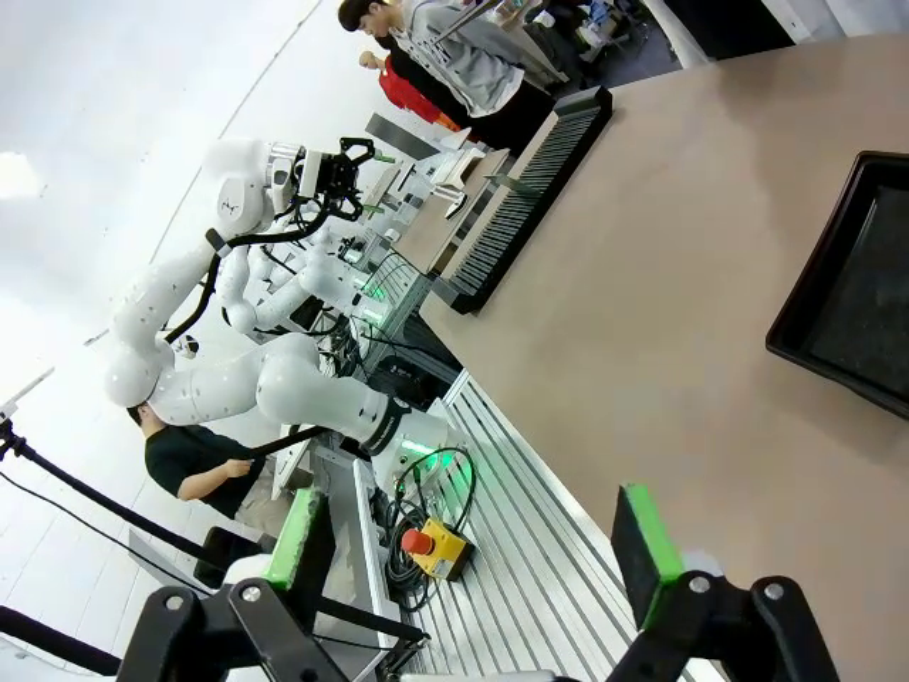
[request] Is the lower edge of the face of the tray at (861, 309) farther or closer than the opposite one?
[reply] Closer
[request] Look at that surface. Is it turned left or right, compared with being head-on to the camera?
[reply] Left
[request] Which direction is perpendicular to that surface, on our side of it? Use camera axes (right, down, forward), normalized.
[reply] [-0.80, -0.49, -0.34]
